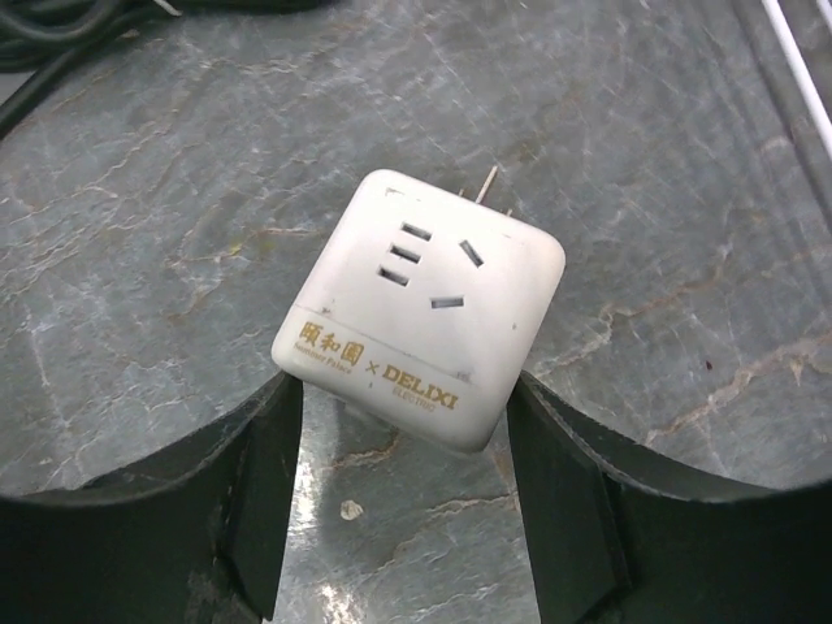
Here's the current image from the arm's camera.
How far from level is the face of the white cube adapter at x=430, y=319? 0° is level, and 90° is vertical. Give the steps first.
Normal (right, down, forward): x=-0.01, y=-0.22, z=-0.98
Up: x=-0.06, y=-0.13, z=-0.99
Result: 6°
